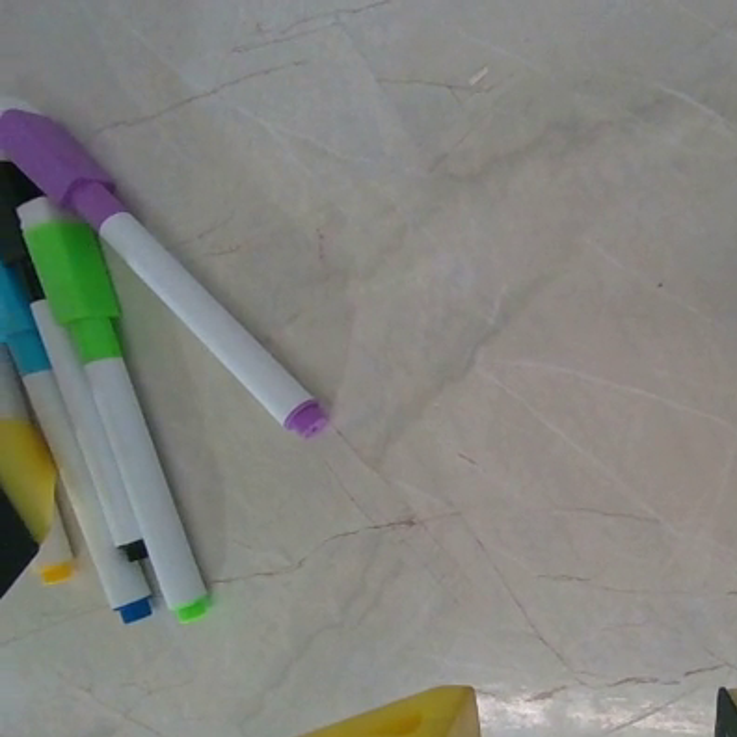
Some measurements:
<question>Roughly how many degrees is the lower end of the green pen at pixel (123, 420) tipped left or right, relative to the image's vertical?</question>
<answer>right by 20°</answer>
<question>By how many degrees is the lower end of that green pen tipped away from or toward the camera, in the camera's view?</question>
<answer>toward the camera by 1°</answer>
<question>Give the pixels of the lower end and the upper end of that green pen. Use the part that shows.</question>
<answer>(194, 619) and (45, 197)</answer>
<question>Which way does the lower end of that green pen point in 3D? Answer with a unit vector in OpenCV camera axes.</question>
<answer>x=0.26, y=0.97, z=-0.01</answer>
